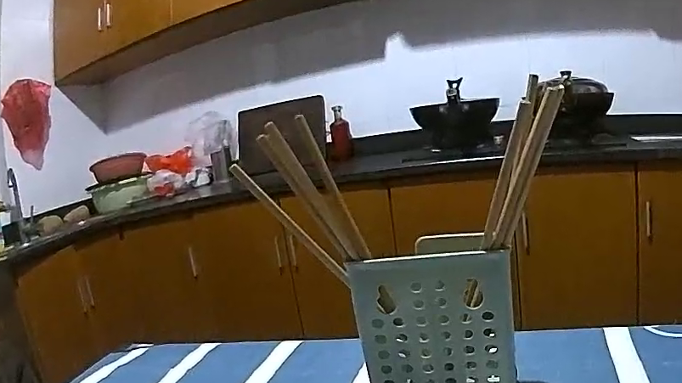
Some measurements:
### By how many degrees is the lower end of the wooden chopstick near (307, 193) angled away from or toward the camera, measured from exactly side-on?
11° away

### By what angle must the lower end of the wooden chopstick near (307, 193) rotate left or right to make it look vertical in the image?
turn it 34° left

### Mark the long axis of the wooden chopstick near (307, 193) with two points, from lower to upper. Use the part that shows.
(353, 259) and (263, 126)

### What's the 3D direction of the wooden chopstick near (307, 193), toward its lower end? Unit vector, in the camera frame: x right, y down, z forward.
[0.54, 0.81, 0.22]

